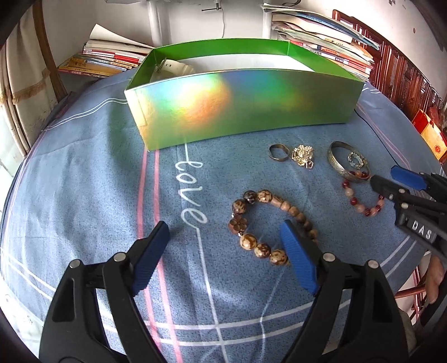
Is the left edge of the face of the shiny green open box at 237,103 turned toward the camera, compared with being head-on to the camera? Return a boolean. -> True
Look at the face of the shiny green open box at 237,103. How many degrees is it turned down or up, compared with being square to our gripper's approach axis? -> Down by 39 degrees
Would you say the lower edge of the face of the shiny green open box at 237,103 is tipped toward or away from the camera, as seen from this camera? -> Away
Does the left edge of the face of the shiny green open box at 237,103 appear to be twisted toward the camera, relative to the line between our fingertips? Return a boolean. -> True
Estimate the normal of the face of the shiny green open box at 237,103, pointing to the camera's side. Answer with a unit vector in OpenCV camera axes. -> x=0.24, y=0.81, z=-0.54
